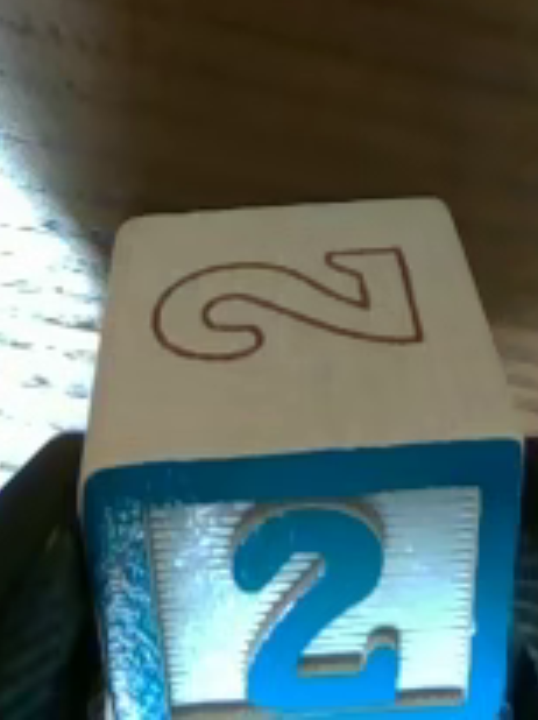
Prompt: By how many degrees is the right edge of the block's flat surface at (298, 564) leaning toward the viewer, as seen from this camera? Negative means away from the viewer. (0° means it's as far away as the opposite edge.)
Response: -6

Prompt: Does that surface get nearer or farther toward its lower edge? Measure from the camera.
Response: farther

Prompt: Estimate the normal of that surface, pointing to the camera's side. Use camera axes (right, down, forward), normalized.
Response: [0.05, 0.55, -0.84]

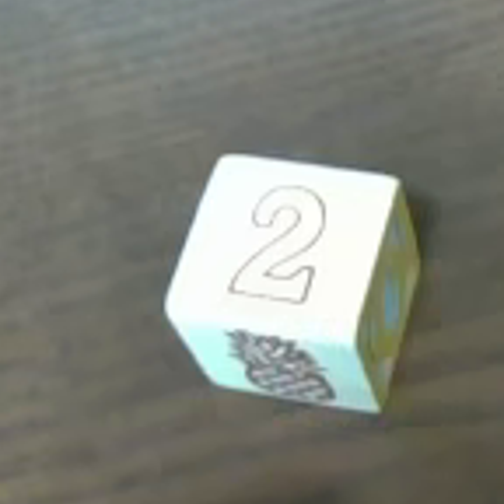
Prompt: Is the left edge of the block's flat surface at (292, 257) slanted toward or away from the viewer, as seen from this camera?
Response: away from the viewer

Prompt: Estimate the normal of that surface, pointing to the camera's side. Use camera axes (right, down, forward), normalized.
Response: [-0.26, -0.45, -0.86]

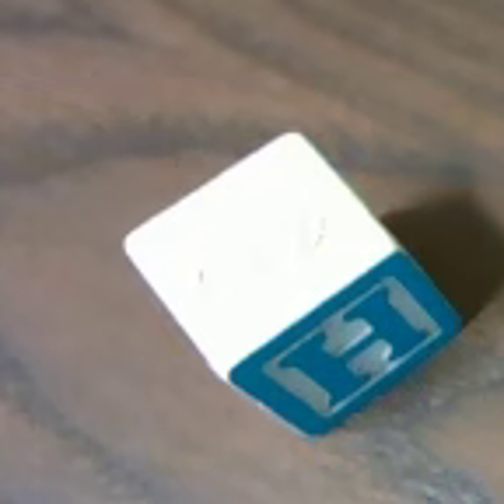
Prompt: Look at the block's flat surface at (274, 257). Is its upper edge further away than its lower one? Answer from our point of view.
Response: yes

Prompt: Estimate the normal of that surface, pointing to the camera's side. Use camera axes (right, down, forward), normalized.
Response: [-0.41, -0.45, -0.79]

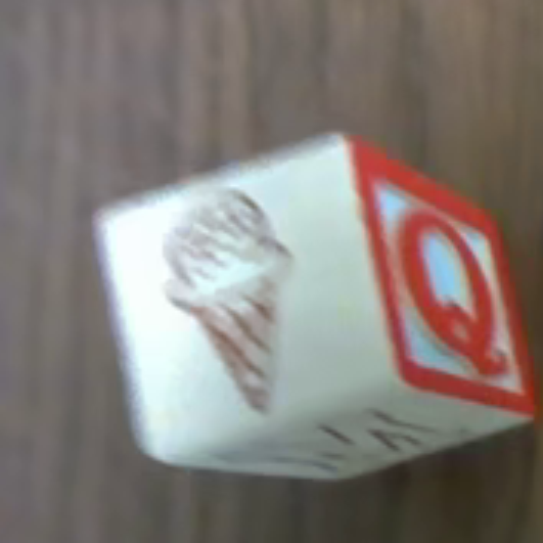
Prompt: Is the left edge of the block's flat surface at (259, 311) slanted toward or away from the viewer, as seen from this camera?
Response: away from the viewer

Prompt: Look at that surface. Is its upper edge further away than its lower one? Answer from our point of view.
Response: yes

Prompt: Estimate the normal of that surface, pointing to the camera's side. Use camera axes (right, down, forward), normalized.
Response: [-0.63, -0.21, -0.75]

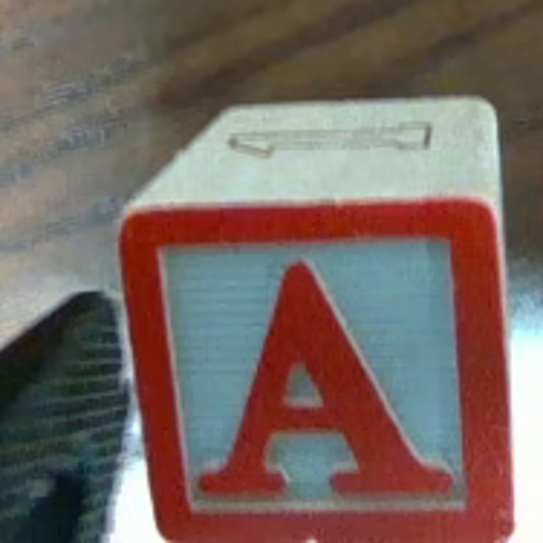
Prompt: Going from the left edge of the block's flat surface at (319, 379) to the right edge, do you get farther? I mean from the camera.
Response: no

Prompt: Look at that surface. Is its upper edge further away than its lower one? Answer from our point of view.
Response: no

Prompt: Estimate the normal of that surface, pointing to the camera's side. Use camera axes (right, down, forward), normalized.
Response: [-0.21, 0.37, -0.90]

